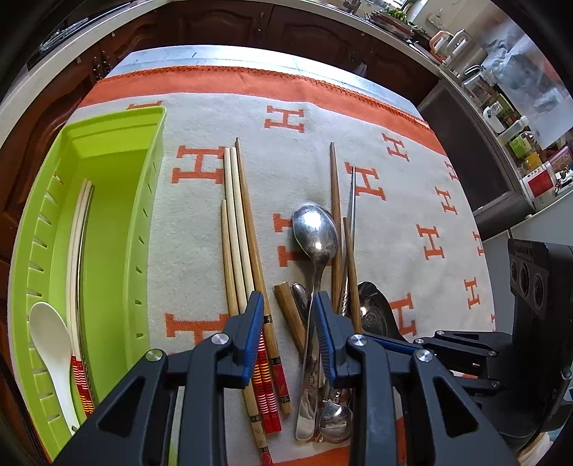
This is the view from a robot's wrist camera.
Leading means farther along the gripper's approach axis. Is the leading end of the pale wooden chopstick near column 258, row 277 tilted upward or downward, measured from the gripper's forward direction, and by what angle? 58° up
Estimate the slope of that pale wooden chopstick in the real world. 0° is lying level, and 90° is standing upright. 0°
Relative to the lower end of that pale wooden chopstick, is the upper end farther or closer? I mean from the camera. Farther
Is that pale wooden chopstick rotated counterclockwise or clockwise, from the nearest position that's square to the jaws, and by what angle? 14° CCW
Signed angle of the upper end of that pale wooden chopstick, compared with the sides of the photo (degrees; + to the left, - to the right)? 11
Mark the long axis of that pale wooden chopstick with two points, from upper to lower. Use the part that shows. column 237, row 137 and column 289, row 413
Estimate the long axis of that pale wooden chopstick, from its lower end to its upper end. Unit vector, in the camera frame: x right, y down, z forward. [-0.21, -0.92, 0.33]
